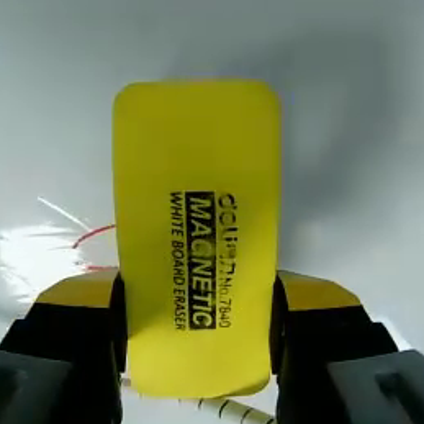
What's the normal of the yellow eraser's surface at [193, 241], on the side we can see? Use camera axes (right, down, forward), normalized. [0.04, 0.20, -0.98]
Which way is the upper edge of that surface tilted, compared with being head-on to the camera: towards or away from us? towards
